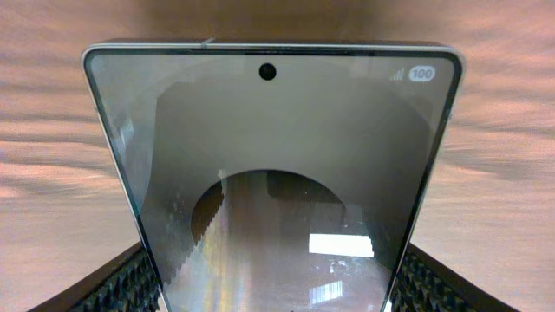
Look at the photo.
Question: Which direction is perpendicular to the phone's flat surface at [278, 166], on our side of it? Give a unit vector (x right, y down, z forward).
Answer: (-0.05, 0.49, -0.87)

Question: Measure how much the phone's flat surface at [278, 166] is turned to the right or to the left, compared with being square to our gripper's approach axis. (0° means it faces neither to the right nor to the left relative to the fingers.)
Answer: left by 2 degrees

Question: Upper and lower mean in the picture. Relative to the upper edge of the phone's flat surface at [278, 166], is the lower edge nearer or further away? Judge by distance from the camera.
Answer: further away

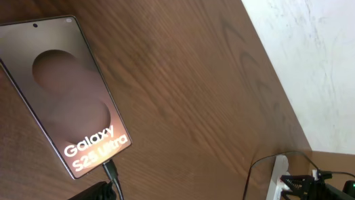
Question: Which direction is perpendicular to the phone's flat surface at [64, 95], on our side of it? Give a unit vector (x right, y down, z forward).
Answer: (0.66, 0.01, -0.75)

